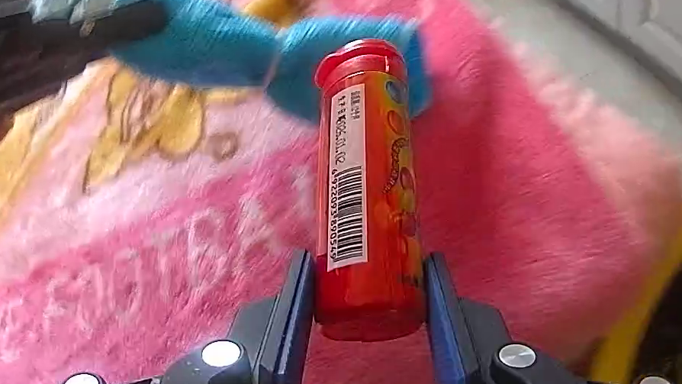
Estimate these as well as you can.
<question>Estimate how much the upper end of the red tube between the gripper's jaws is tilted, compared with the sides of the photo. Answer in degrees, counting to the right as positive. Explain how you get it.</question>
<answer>Ends: upper (363, 39); lower (373, 342)
Result: -2</answer>
